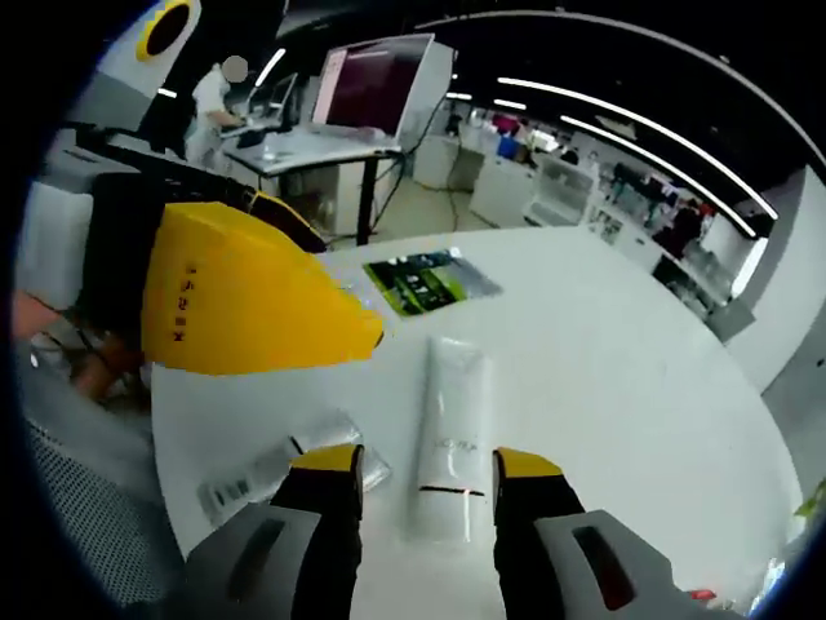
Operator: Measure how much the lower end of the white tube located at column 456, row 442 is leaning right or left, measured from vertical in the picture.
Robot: Left by 4 degrees.
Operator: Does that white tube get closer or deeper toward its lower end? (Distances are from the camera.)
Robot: Closer.
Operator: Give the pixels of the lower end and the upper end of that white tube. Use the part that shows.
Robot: column 447, row 543 and column 462, row 339
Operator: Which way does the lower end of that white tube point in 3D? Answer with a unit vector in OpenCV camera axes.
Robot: x=-0.17, y=0.50, z=-0.85
